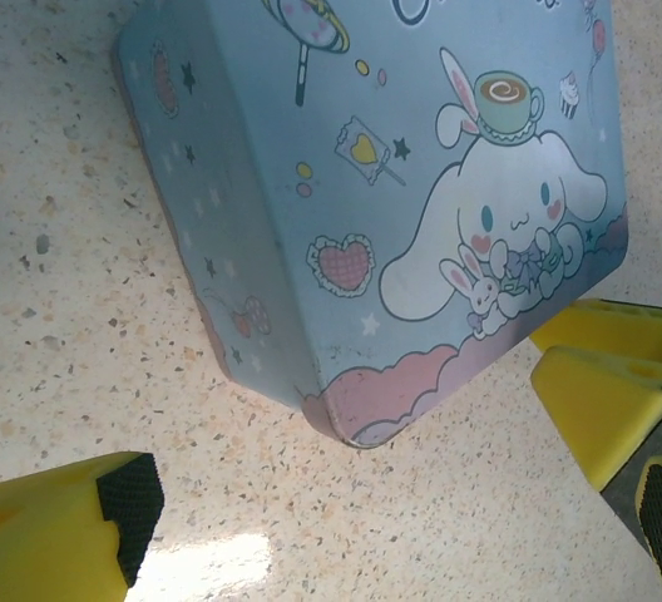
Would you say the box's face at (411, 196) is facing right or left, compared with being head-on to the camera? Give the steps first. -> Normal (right, down, forward): x=0.55, y=0.07, z=-0.83
Result: Right.
